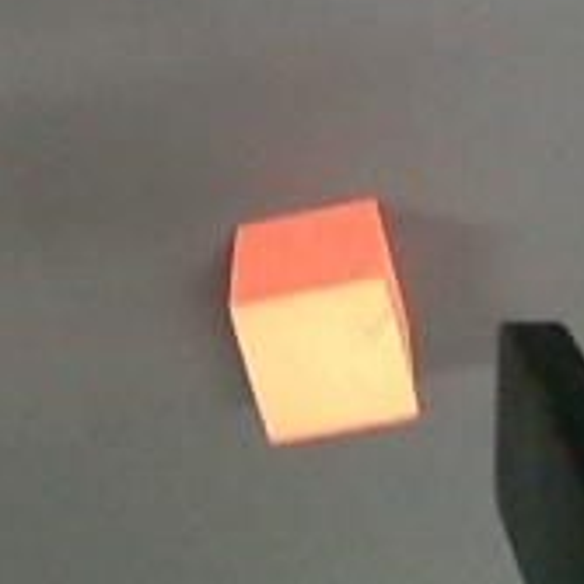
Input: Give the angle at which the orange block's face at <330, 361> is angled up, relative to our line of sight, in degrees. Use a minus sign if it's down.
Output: -34
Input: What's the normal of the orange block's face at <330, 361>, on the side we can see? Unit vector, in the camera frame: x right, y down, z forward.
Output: (0.00, 0.52, -0.85)
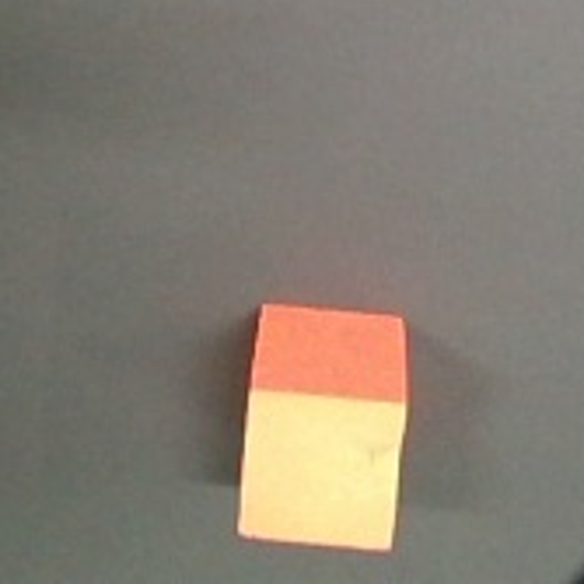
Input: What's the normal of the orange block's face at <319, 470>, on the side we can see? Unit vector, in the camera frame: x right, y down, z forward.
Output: (-0.03, 0.49, -0.87)
